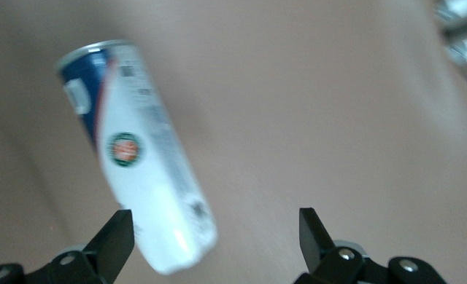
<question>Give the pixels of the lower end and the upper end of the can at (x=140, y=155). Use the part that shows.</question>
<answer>(x=192, y=265) and (x=89, y=45)</answer>
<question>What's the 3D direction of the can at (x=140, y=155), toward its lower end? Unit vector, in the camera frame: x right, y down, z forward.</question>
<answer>(0.42, 0.90, 0.12)</answer>
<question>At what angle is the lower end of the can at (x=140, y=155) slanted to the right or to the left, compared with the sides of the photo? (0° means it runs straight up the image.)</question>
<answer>Right by 25°.</answer>
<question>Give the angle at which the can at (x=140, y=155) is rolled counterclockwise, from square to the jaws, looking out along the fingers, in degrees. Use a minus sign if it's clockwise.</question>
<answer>24</answer>
